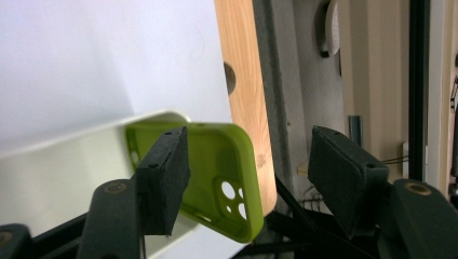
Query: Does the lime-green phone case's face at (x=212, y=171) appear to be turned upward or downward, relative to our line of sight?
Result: Downward.
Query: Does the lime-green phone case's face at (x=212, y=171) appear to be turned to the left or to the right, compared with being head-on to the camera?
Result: To the left.
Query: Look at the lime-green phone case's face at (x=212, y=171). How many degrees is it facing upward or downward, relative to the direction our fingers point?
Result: Downward by 8°.
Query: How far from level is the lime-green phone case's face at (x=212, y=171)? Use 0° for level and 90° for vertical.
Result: 88°.
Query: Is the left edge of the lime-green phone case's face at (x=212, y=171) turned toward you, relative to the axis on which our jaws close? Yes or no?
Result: No.
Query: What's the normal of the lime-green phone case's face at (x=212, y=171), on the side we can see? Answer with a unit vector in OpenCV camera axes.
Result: [-0.69, 0.31, -0.65]
